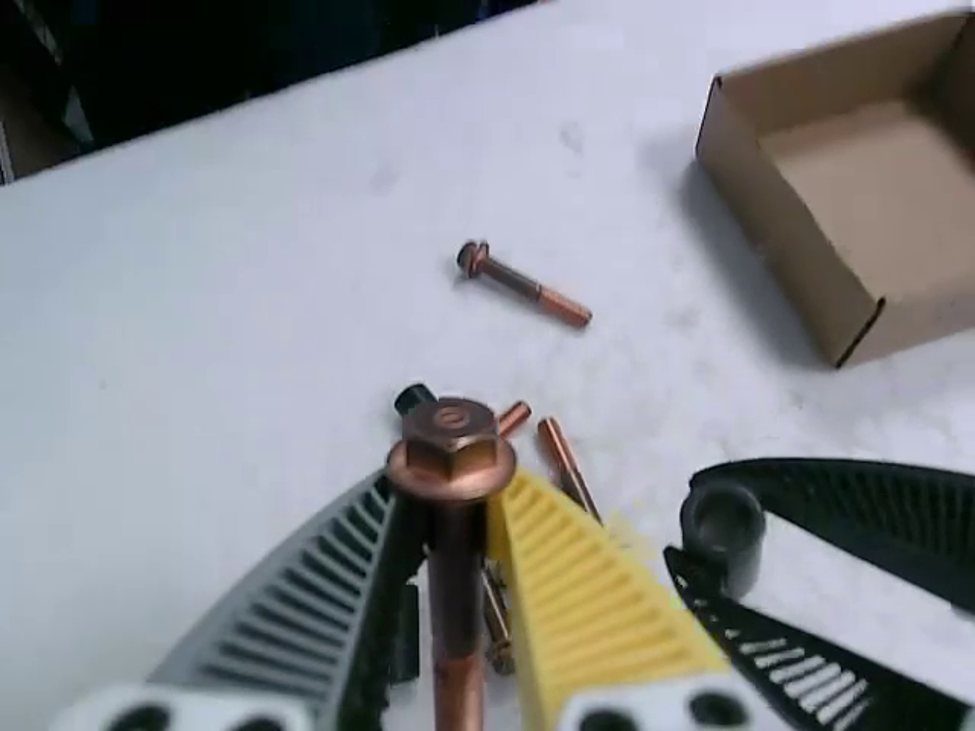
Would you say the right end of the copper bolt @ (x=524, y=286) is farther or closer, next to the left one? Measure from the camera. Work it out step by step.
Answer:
Ends: right (x=589, y=322); left (x=459, y=251)
Axis, left to right (right, down, forward): x=0.83, y=0.49, z=-0.26
Result: closer
